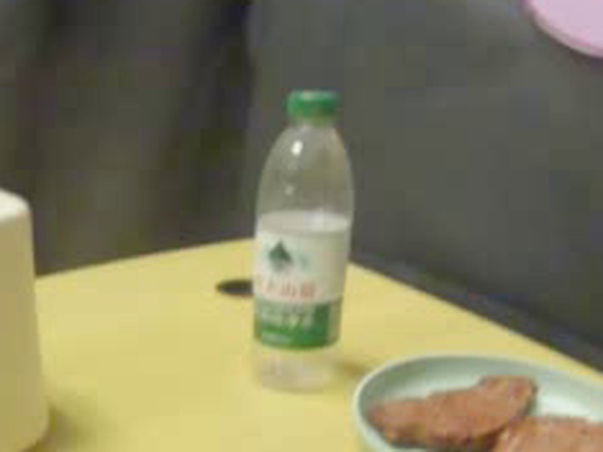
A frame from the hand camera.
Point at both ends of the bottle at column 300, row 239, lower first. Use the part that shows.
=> column 293, row 389 and column 310, row 90
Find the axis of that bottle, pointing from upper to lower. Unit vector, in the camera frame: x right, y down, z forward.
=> x=-0.04, y=0.99, z=0.13
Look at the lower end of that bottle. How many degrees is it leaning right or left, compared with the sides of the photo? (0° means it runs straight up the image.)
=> Left by 3°
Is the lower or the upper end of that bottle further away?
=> The lower end
